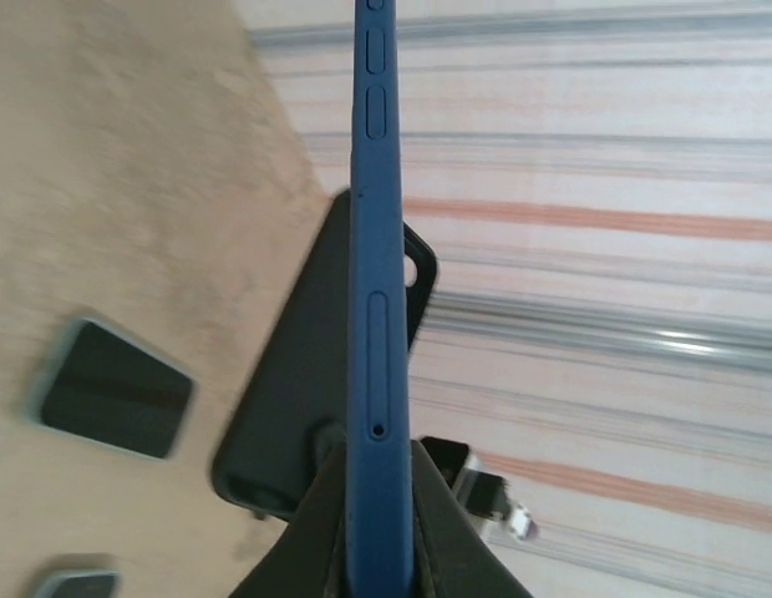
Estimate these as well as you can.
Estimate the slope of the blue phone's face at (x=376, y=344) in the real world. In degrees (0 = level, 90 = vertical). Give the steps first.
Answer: Normal (right, down, forward): [0.02, -0.35, -0.94]
Up: [0.96, 0.12, -0.26]
Result: 77 degrees
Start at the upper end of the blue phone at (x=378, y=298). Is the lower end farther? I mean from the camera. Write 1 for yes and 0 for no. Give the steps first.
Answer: Ends: lower (x=378, y=597); upper (x=377, y=0)
Axis, upper to lower (right, down, forward): [0.01, 0.94, -0.35]
Result: 0
